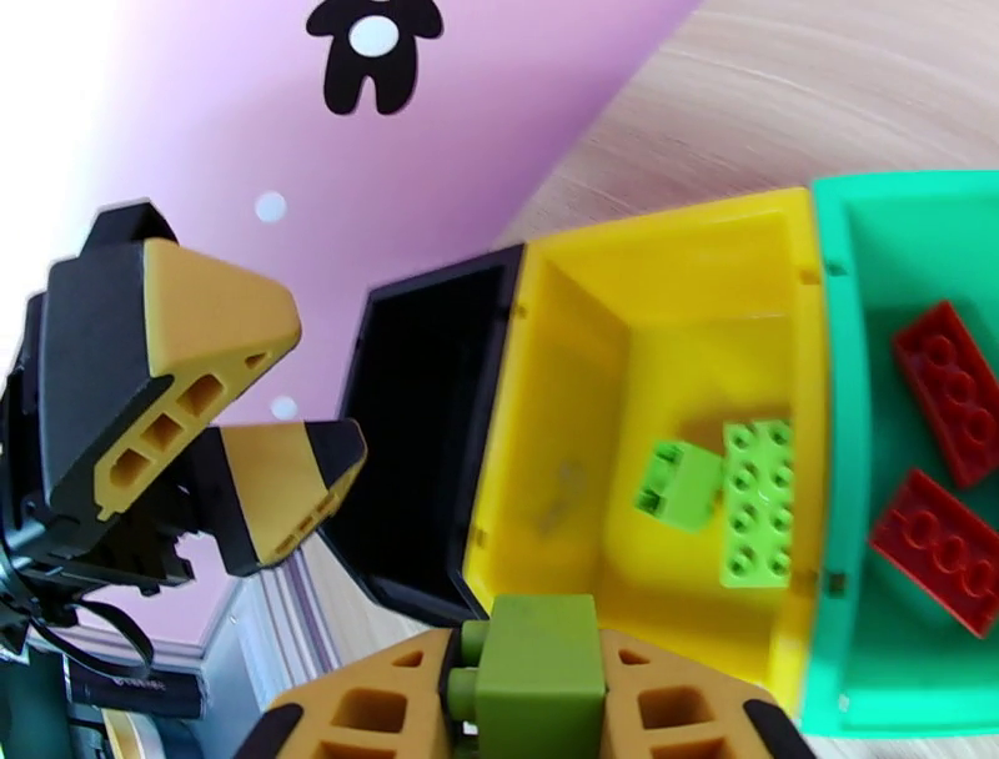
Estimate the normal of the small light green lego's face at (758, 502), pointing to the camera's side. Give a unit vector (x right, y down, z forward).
(-0.66, -0.30, -0.69)
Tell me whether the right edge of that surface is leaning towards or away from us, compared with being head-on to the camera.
towards us
